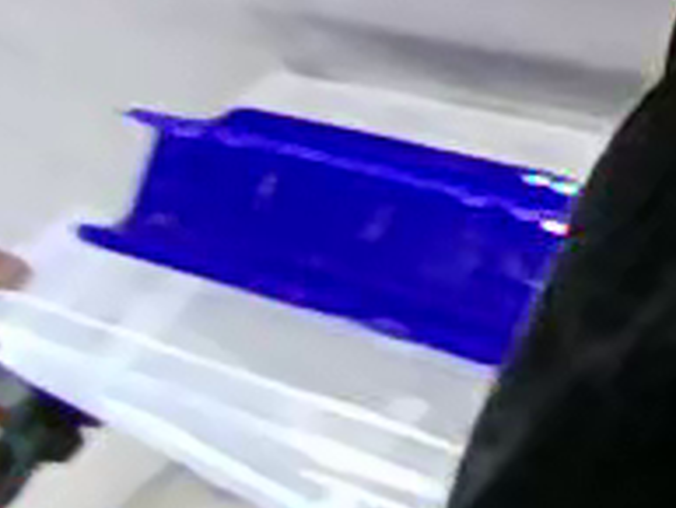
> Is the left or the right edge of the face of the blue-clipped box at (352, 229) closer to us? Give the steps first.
Normal (right, down, forward): x=-0.79, y=-0.31, z=-0.52
Result: The right edge.
